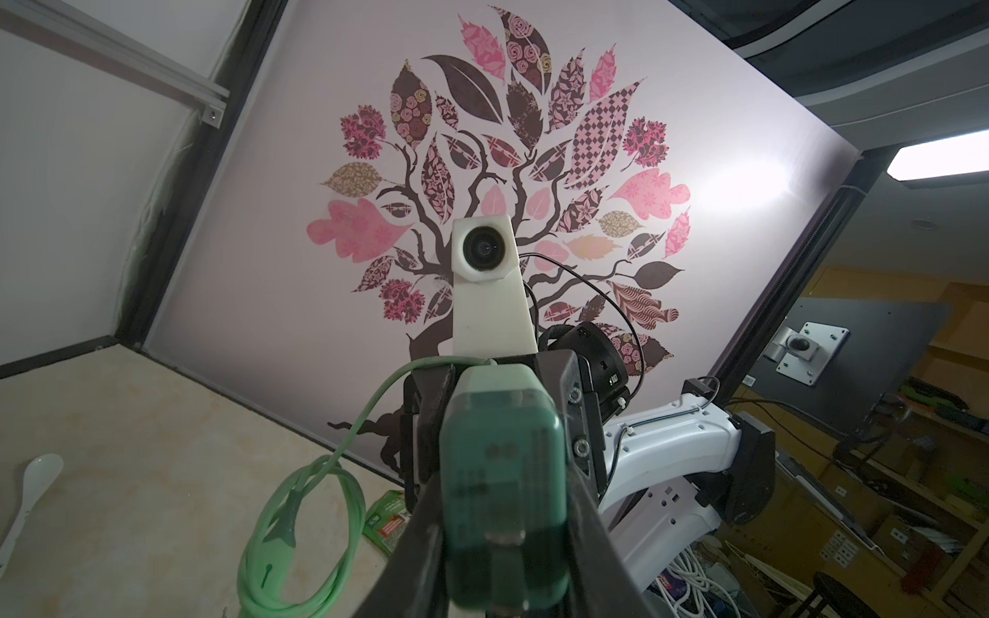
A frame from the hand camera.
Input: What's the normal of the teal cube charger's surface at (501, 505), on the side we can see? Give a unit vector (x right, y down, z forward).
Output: (0.00, 0.00, -1.00)
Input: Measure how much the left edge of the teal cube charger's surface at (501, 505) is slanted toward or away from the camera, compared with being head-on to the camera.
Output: Toward the camera by 2 degrees
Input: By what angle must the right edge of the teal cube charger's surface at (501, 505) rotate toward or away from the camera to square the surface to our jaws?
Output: 0 degrees
